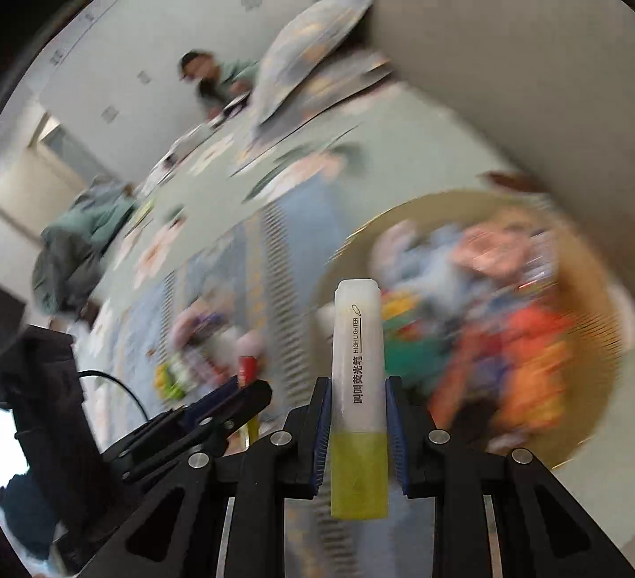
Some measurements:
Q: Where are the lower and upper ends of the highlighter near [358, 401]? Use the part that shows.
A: [362, 521] and [353, 279]
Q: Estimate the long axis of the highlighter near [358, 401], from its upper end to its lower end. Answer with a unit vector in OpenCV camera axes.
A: (-0.05, 0.77, -0.63)
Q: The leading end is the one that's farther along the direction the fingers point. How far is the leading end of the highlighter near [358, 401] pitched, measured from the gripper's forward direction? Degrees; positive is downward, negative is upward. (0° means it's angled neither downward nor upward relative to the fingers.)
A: -41
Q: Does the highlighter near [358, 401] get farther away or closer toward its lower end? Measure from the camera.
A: Closer
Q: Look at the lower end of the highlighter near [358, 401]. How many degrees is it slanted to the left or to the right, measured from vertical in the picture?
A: 2 degrees to the right
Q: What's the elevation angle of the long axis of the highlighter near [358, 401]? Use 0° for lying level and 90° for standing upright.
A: 10 degrees
